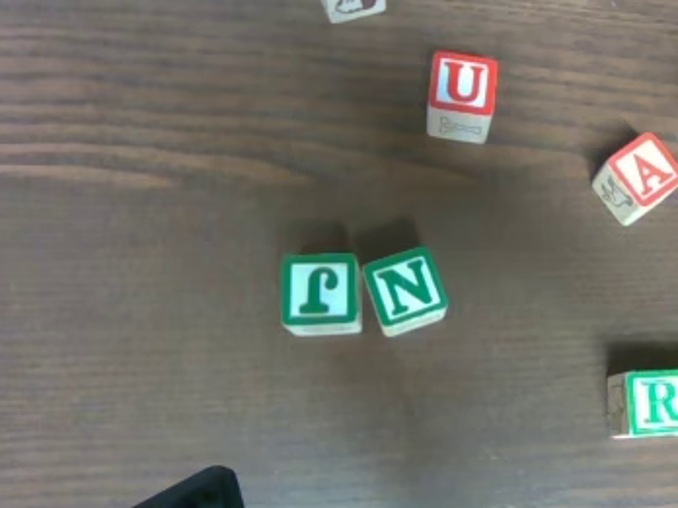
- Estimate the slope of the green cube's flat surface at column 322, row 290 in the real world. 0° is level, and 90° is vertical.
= 1 deg
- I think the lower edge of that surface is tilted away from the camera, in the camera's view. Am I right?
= no
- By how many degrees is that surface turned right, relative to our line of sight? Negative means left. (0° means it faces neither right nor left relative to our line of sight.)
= -8
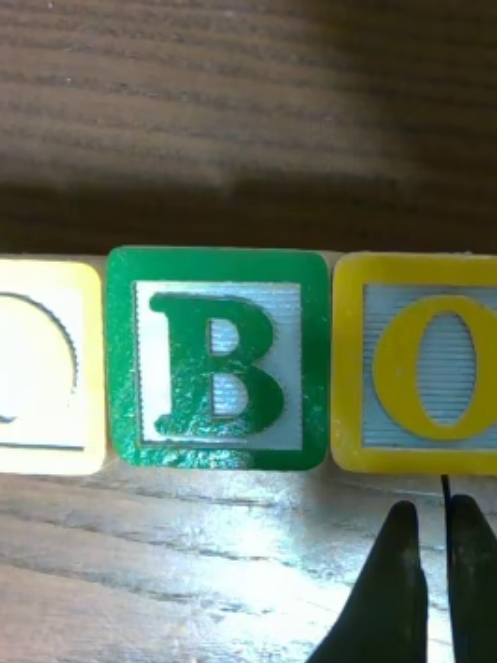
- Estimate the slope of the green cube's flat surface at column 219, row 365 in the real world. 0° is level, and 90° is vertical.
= 1 deg
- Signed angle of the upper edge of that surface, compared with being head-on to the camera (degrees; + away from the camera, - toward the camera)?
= -10
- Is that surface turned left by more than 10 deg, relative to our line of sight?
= yes
